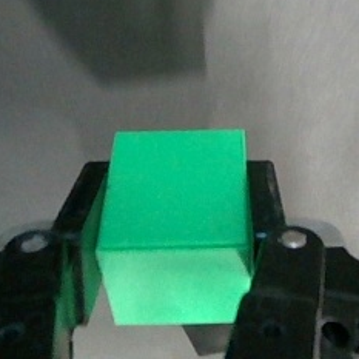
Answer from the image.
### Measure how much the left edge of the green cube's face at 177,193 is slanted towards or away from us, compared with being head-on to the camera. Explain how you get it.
Normal (right, down, forward): (-0.03, -0.63, -0.78)
Result: 2 degrees away.

